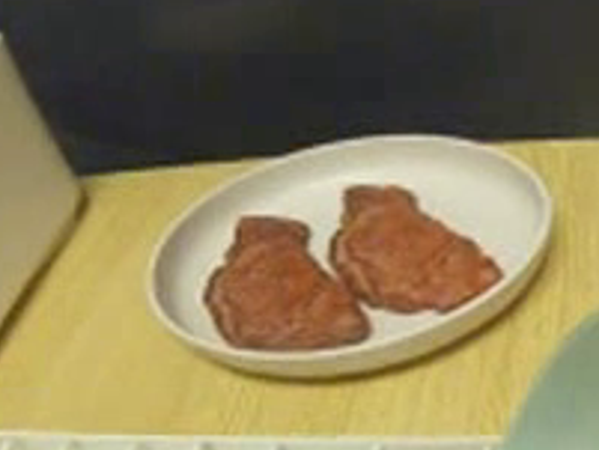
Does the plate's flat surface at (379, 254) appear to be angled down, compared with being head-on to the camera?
No
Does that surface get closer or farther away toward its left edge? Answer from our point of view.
Farther away
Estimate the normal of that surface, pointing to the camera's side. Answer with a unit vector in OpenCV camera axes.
[-0.27, -0.78, -0.56]
